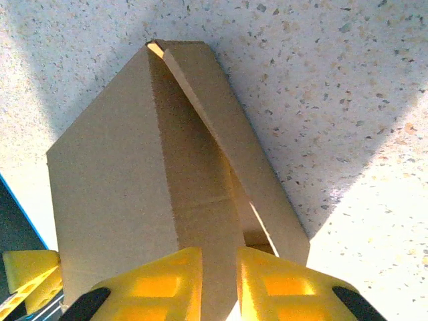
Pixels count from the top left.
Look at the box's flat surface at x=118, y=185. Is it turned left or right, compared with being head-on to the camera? Left
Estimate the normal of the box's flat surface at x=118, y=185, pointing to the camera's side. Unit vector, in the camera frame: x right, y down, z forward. x=-0.67, y=0.07, z=-0.74
